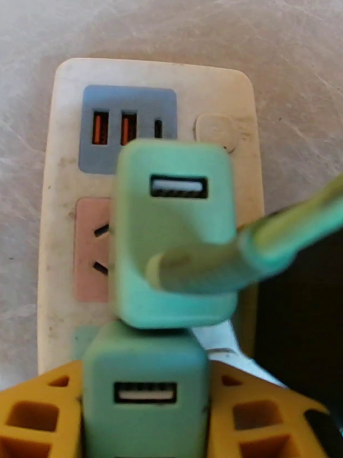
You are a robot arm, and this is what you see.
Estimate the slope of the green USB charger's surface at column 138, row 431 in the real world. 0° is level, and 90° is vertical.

4 degrees.

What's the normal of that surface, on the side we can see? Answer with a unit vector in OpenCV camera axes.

x=0.07, y=-0.15, z=-0.99

